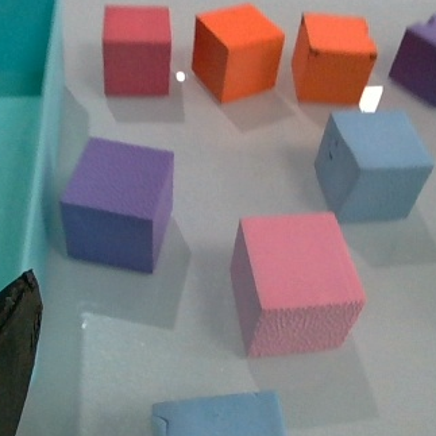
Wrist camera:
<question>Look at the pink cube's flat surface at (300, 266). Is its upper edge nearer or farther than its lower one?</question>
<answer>Farther</answer>
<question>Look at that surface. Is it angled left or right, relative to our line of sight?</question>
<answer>Right</answer>
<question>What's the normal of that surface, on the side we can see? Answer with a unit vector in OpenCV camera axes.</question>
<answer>(0.09, -0.61, -0.79)</answer>
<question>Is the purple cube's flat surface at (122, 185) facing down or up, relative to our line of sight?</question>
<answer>Up</answer>
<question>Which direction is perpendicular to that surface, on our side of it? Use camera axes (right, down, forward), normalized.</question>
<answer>(0.11, -0.61, -0.78)</answer>
